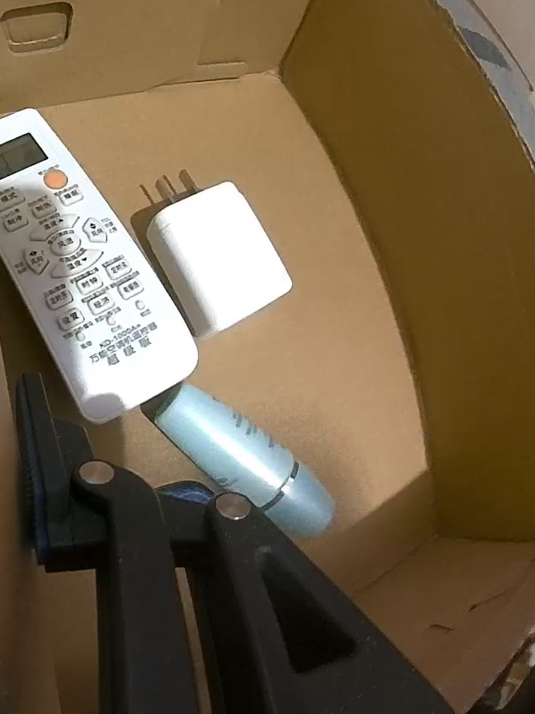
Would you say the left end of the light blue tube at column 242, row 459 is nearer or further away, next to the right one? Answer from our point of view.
nearer
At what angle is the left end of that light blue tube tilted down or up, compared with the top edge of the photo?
up by 38°
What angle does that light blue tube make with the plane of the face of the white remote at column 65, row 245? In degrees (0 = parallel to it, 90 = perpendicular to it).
1°
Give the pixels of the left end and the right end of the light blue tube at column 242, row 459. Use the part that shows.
column 154, row 391 and column 328, row 526
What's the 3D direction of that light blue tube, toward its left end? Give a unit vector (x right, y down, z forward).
(-0.78, -0.58, -0.23)
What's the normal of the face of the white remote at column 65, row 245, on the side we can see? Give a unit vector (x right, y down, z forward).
(0.42, -0.25, -0.87)
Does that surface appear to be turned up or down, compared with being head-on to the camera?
up
